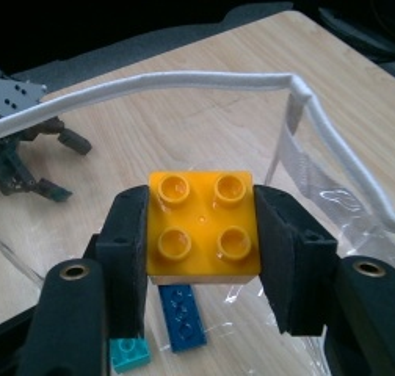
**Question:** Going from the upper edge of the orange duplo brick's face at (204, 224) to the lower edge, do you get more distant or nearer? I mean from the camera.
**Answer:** nearer

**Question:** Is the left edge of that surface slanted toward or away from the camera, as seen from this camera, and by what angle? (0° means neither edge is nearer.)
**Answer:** 4 degrees toward the camera

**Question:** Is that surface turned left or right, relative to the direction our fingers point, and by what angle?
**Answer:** 2 degrees left

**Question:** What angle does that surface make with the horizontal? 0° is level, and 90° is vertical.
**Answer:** 14 degrees

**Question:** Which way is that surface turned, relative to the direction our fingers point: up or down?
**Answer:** up

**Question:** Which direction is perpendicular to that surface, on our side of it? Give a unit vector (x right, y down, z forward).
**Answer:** x=0.05, y=-0.36, z=-0.93

